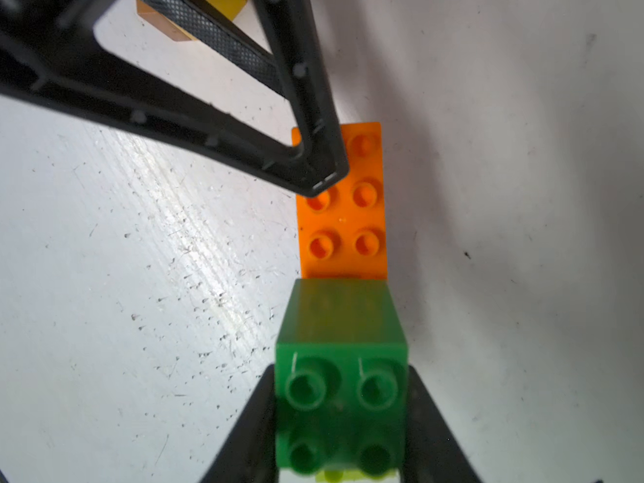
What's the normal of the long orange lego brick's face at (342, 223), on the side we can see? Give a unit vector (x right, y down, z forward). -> x=-0.05, y=0.09, z=-0.99
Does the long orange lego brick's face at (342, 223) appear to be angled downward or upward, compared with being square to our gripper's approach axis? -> upward
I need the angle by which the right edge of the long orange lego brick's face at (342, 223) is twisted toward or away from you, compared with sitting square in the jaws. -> 0 degrees
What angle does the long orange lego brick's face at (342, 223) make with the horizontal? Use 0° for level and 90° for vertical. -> 9 degrees
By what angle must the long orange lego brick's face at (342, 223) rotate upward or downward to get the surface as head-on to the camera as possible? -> turn it upward by 2 degrees
